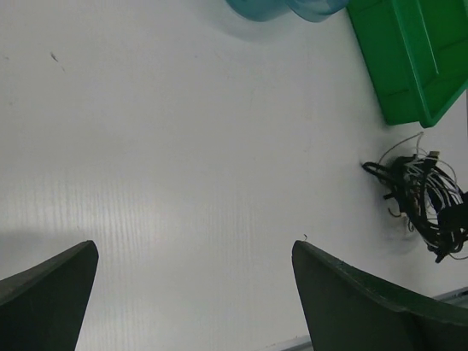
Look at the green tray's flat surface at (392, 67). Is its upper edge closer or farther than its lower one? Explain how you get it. Normal (right, down, forward): (-0.75, 0.50, -0.43)
Result: Closer.
